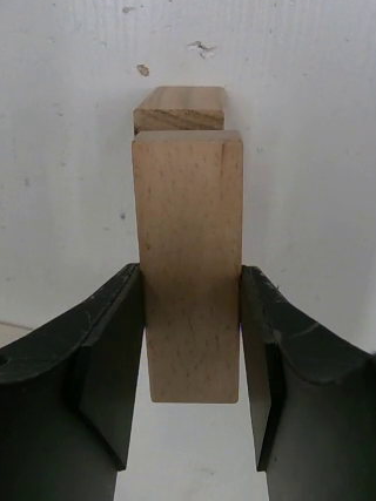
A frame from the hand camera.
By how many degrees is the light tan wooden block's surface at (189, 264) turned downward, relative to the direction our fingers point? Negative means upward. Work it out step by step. Normal (right, down, forward): (-0.05, 0.41, -0.91)
Fingers: (0.02, -0.81, 0.59)
Result: -30
